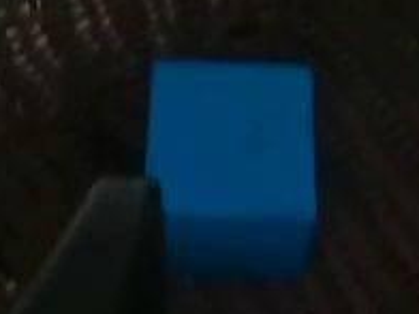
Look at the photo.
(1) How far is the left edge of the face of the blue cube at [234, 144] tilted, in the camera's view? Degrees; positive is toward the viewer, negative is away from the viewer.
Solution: 3
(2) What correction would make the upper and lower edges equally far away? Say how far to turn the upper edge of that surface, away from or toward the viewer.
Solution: turn it 24° toward the viewer
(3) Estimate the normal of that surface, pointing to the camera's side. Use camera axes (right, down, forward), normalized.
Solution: x=0.03, y=-0.40, z=-0.92
